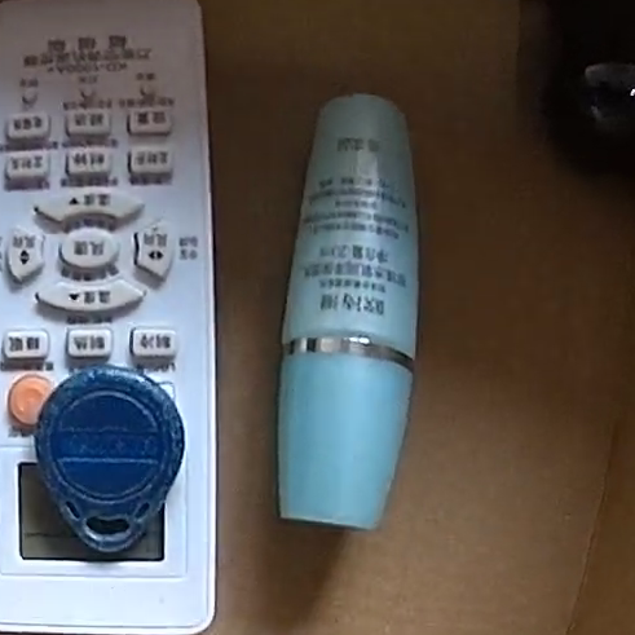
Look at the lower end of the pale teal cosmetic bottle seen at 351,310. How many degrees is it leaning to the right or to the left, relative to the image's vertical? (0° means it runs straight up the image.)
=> Left by 6°
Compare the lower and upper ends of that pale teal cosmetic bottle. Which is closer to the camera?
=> Lower
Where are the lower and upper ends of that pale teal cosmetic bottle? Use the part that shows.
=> 323,526 and 365,94
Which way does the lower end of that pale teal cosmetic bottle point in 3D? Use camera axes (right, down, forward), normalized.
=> x=-0.12, y=0.95, z=-0.30
